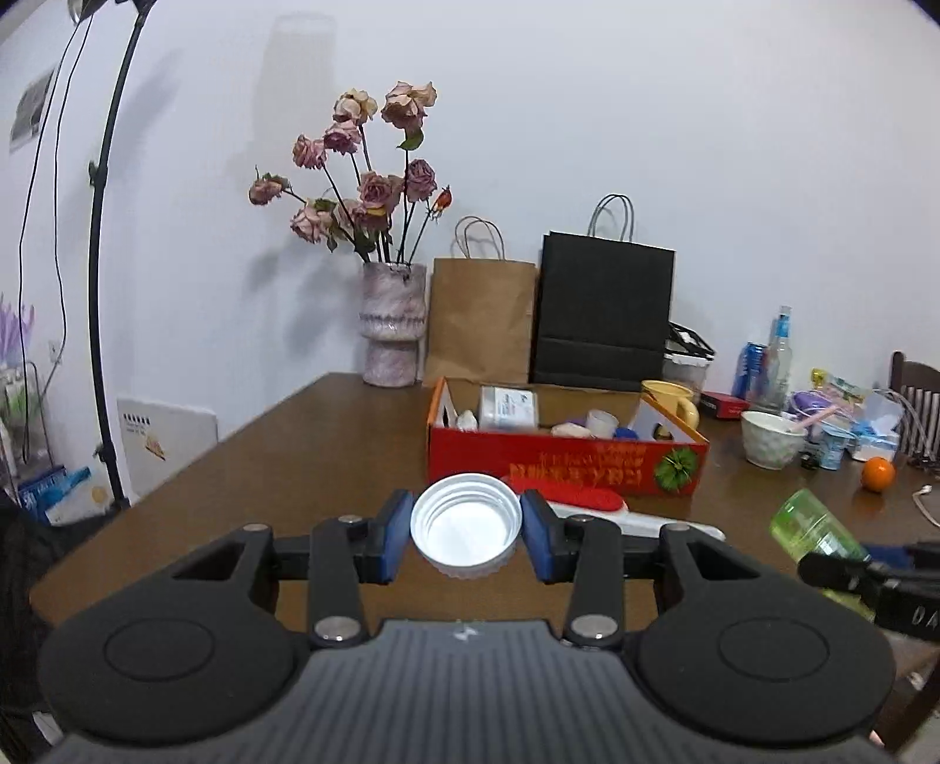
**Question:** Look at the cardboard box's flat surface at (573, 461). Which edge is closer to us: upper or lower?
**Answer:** upper

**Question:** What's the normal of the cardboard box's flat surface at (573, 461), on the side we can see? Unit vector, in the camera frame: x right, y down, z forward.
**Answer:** [0.00, 0.28, -0.96]

